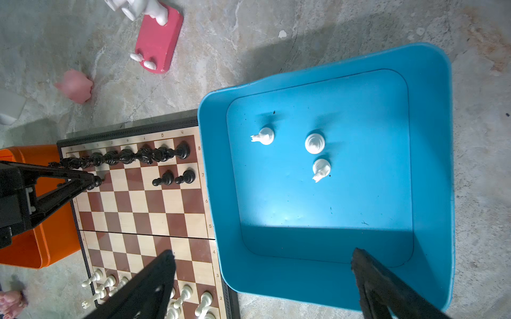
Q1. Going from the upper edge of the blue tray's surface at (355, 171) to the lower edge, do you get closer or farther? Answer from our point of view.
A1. Farther.

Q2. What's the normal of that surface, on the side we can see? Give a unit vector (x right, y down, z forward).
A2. x=-0.33, y=0.15, z=-0.93

